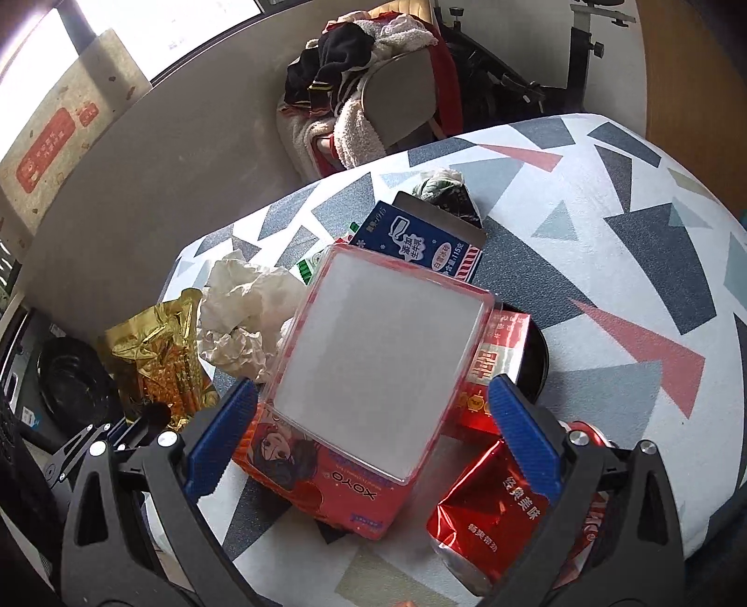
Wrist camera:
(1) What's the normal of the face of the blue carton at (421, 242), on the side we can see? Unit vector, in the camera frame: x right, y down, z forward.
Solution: x=-0.02, y=-0.22, z=-0.97
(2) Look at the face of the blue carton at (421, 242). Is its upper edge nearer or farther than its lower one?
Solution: farther
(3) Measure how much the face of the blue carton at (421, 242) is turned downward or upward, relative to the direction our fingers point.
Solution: up by 29°
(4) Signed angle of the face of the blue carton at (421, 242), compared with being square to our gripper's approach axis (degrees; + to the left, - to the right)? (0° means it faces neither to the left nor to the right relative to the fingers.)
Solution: 2
